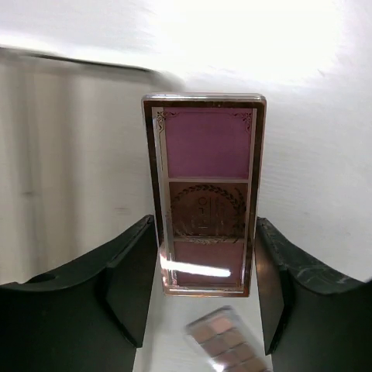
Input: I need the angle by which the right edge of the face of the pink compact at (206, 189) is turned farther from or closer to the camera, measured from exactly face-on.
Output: Closer by 5 degrees.
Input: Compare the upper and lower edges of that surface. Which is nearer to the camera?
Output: Upper.
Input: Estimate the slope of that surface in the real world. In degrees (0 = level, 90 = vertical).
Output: 9 degrees.
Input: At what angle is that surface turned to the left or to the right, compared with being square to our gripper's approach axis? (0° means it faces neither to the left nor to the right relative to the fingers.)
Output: Left by 2 degrees.
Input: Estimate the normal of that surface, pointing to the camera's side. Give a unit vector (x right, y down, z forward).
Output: x=-0.13, y=0.48, z=-0.87
